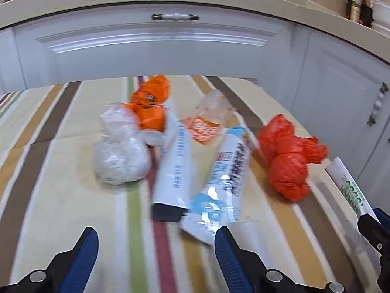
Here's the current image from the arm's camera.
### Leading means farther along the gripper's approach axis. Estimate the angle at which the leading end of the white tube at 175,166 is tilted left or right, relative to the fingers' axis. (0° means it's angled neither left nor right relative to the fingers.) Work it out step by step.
Ends: upper 178,110; lower 171,221
Axis, lower to upper (right, down, forward): x=-0.02, y=-0.67, z=0.74
Fingers: x=-0.17, y=-0.14, z=0.97
Result: Right by 7 deg.

